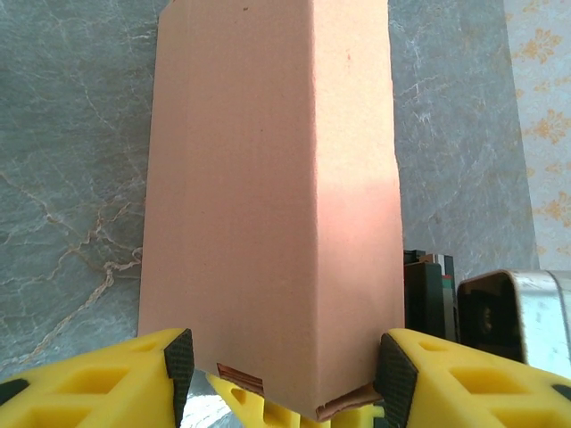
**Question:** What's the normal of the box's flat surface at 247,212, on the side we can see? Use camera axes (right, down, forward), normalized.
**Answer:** (-0.72, -0.09, -0.69)

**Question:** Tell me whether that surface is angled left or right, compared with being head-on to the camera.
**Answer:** left

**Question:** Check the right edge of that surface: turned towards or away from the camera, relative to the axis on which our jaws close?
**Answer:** towards

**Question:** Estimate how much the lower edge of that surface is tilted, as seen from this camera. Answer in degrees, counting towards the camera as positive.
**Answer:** 9

